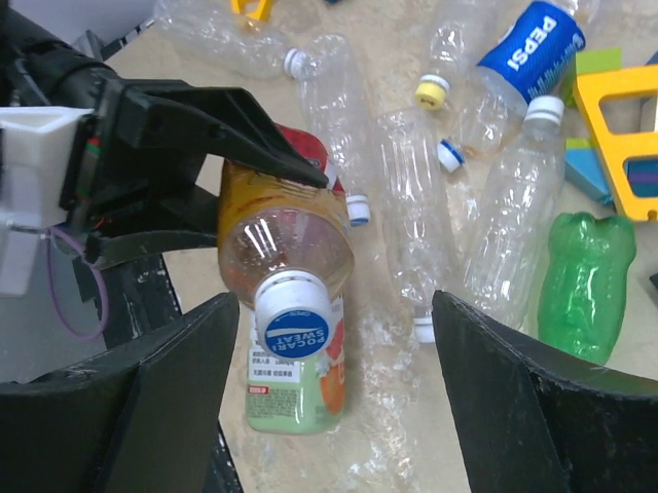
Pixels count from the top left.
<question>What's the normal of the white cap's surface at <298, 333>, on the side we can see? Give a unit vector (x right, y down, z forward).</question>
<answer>x=0.14, y=0.42, z=-0.89</answer>
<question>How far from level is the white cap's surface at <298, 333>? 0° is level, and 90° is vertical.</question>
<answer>46 degrees.</answer>
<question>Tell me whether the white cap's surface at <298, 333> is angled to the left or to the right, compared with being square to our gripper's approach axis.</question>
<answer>To the right.</answer>
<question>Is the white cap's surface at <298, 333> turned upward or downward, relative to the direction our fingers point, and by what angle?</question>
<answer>Upward by 24 degrees.</answer>
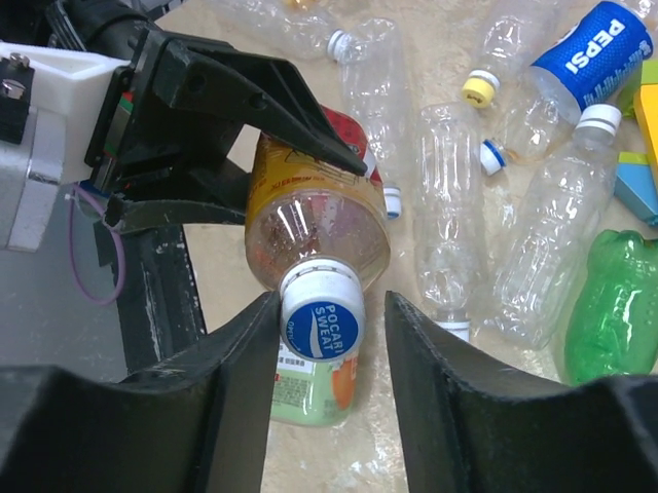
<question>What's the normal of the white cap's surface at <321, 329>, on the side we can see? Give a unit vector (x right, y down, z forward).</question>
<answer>x=0.03, y=0.34, z=-0.94</answer>
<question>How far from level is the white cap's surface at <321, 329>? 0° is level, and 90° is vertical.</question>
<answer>38 degrees.</answer>
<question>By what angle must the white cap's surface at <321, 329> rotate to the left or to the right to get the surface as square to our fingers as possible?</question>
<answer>Turn it to the left by 3 degrees.</answer>
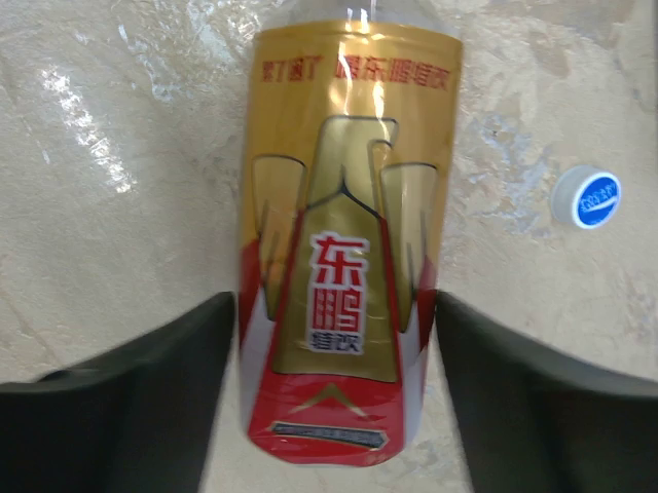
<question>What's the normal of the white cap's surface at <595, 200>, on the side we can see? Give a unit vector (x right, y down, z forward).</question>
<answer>x=0.20, y=0.31, z=-0.93</answer>
